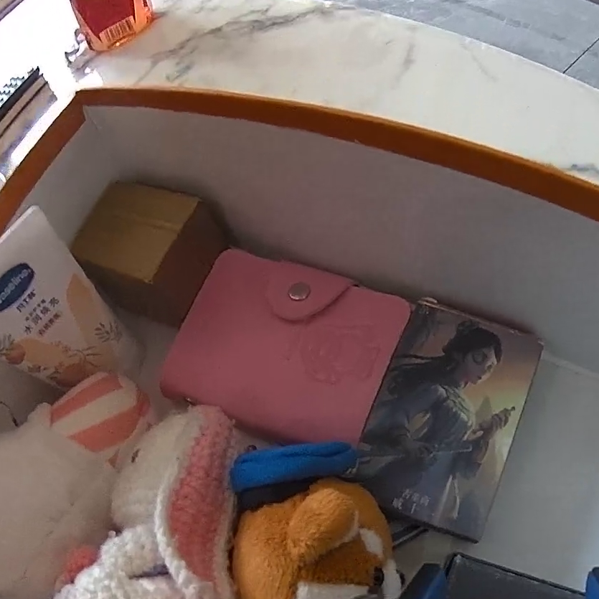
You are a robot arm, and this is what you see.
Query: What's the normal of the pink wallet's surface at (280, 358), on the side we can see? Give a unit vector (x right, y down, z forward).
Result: (-0.25, -0.48, -0.84)
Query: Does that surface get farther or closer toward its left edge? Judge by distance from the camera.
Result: farther
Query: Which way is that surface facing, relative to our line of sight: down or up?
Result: up
